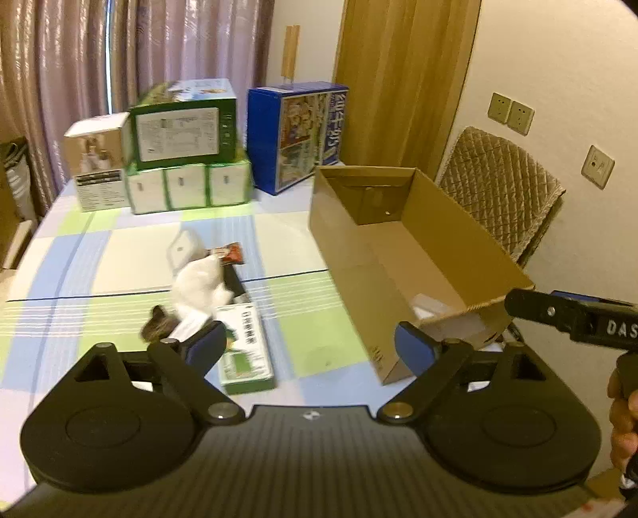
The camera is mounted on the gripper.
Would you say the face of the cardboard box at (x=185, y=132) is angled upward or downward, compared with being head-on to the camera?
Down
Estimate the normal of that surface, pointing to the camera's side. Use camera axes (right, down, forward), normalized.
[0.33, 0.65, -0.68]
